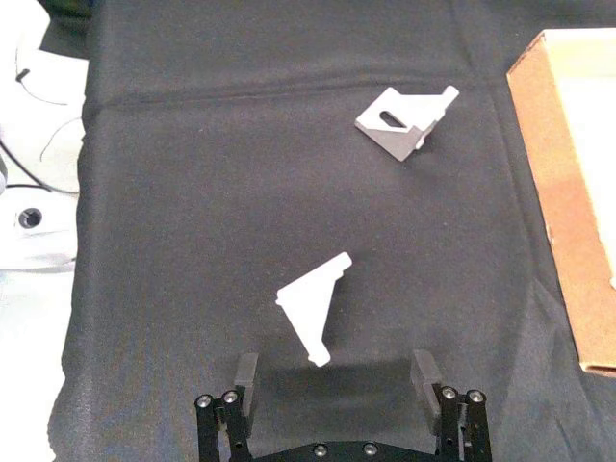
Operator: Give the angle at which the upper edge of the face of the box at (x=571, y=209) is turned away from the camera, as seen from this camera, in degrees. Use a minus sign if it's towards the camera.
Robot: -3
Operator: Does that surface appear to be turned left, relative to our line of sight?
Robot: yes
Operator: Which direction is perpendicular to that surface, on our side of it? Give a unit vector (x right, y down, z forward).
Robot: [-0.99, 0.06, -0.11]
